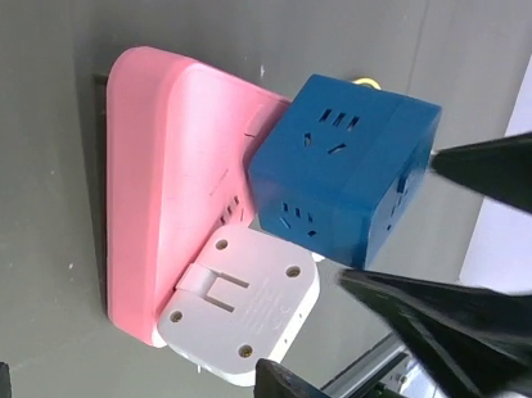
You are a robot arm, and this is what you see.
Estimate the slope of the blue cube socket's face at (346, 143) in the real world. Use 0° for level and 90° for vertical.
75 degrees
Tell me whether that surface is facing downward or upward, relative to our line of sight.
up
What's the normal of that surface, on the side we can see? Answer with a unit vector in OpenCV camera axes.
(-0.12, -0.46, -0.88)
